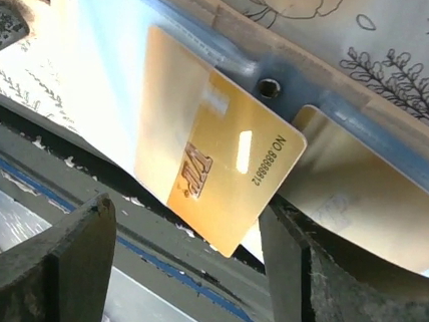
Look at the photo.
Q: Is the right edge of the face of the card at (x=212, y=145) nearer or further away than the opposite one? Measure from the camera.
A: nearer
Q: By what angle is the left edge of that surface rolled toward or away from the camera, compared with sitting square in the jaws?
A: away from the camera by 40°
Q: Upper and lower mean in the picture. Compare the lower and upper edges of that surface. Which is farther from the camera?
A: the lower edge
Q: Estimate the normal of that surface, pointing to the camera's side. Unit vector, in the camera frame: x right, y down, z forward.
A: (-0.62, 0.56, -0.55)
